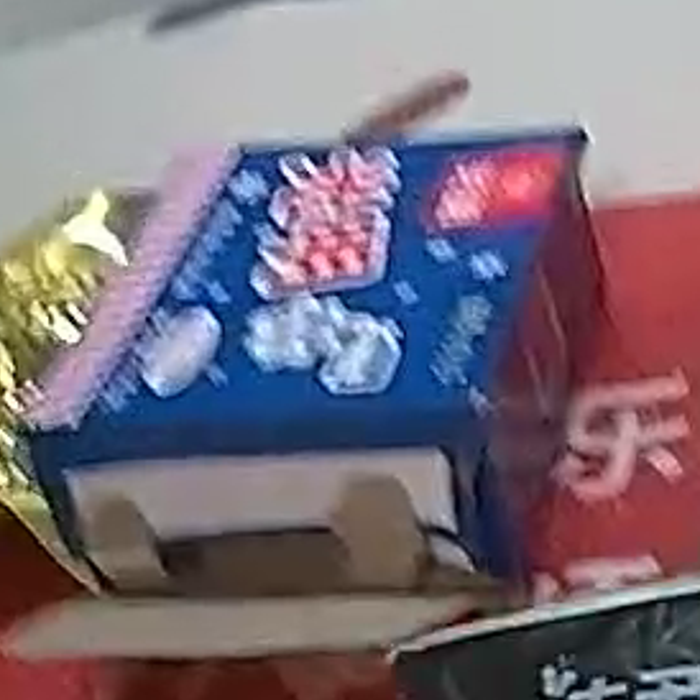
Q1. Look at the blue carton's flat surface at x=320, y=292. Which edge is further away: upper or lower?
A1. The upper edge.

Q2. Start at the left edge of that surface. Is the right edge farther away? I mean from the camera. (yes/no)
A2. No.

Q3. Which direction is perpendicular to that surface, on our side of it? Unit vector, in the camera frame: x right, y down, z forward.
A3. x=-0.25, y=-0.79, z=-0.56

